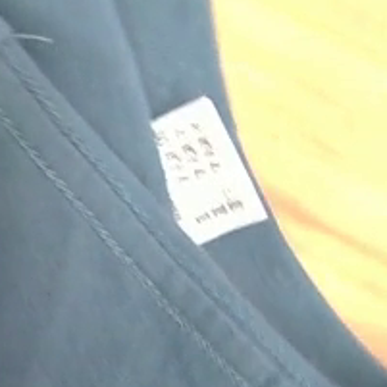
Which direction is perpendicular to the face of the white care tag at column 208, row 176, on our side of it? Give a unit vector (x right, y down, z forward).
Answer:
(0.45, -0.09, -0.89)
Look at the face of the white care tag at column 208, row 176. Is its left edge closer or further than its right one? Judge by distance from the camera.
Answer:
Closer
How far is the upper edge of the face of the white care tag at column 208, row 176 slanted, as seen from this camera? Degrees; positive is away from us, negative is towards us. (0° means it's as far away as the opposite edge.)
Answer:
7
